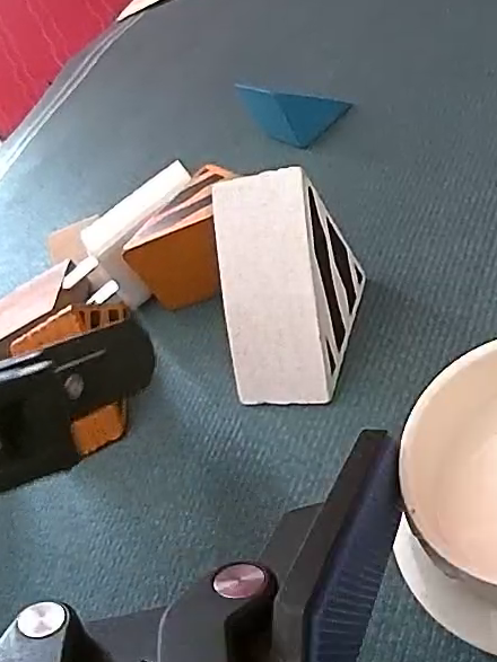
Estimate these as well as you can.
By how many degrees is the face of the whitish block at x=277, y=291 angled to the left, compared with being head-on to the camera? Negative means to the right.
36
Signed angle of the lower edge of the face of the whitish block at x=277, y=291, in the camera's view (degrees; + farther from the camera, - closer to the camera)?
5
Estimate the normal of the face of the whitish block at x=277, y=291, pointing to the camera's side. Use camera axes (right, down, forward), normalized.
(-0.62, 0.12, -0.77)
